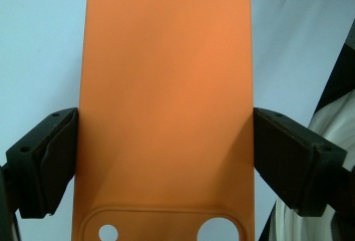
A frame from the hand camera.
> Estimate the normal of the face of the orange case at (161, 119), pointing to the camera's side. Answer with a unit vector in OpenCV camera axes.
[0.15, -0.10, -0.98]
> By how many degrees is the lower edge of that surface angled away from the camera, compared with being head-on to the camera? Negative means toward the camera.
-6
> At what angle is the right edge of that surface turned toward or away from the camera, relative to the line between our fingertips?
Away from the camera by 1 degree.
